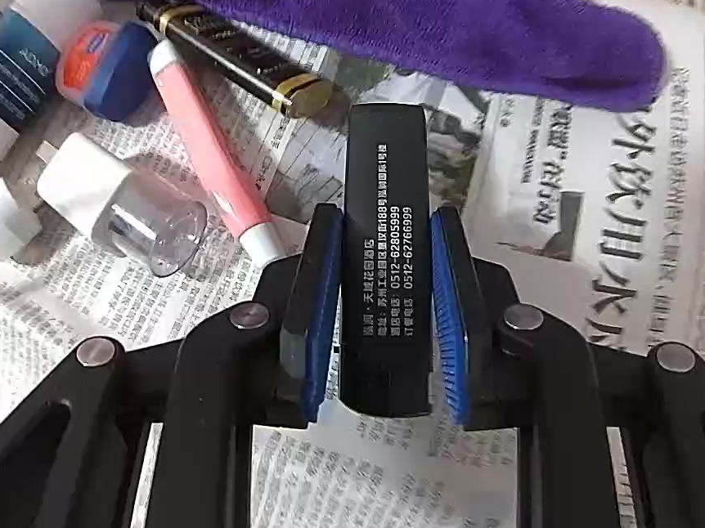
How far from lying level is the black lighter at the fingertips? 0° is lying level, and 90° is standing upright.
5 degrees
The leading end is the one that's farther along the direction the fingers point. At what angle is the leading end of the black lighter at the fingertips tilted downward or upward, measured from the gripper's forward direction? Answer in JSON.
{"direction": "up", "degrees": 39}
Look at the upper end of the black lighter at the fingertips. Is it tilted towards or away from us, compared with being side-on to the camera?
away
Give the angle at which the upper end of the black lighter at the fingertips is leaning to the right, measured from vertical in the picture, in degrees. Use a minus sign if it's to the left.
0
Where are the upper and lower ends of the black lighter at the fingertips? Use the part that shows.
(386, 102) and (387, 418)
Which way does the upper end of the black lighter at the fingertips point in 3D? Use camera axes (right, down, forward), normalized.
[0.03, -0.96, 0.28]
